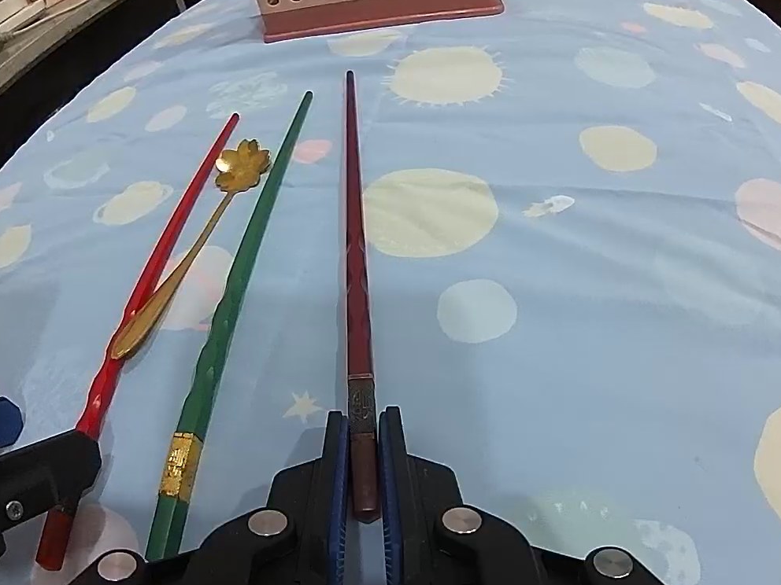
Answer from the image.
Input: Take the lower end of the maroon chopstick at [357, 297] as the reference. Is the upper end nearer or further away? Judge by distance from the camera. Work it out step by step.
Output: Ends: upper [349, 71]; lower [366, 522]
Axis, lower to upper (right, down, forward): [-0.07, -0.73, 0.68]
Result: further away
